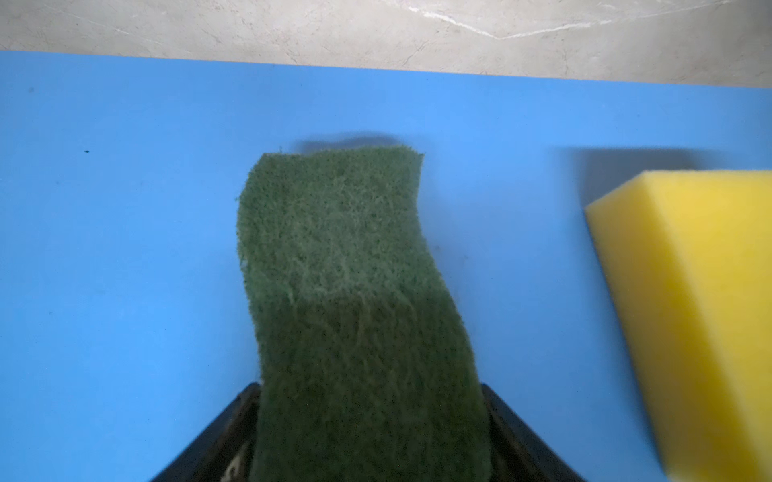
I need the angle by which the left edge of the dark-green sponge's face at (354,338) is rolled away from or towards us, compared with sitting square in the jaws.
0°.
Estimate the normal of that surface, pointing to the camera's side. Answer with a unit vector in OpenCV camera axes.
x=0.07, y=-0.35, z=-0.93
